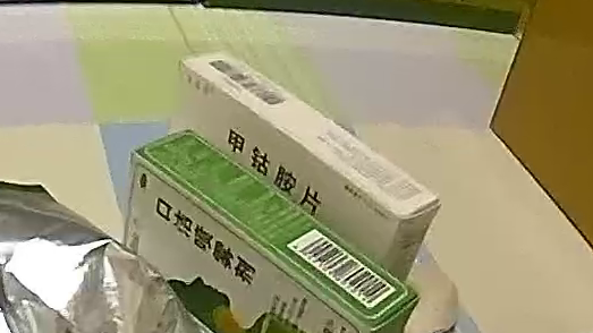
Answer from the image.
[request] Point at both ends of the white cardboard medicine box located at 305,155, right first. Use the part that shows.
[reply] 427,250 and 180,66
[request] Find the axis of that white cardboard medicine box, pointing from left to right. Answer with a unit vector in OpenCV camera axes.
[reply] [0.70, 0.53, -0.49]
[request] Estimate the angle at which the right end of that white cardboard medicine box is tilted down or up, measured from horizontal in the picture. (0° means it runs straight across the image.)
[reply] down by 37 degrees
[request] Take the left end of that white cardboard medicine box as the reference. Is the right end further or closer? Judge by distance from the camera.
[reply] closer
